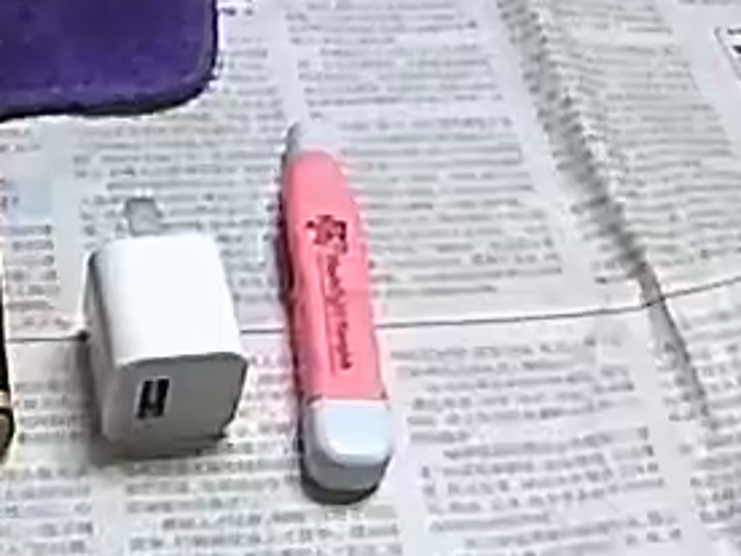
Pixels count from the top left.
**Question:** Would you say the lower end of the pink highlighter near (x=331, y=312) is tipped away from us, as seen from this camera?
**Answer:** no

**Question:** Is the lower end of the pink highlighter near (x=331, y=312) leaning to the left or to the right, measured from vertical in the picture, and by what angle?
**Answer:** 7 deg to the right

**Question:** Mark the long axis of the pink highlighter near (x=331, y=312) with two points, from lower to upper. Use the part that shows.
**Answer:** (x=351, y=499) and (x=306, y=126)

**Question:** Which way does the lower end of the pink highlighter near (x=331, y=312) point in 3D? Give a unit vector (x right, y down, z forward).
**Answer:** (0.12, 0.78, -0.61)

